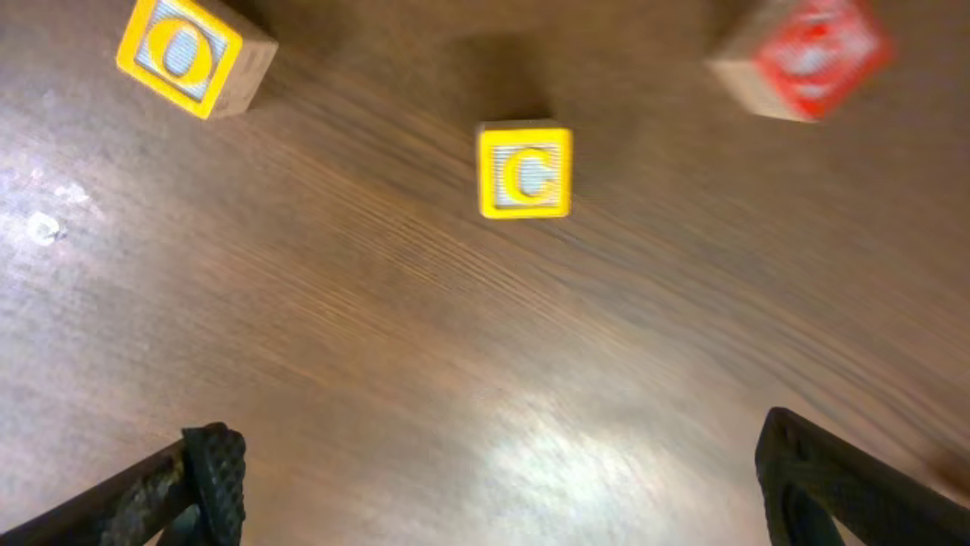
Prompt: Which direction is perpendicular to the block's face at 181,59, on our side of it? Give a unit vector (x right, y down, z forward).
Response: (0.01, 0.39, -0.92)

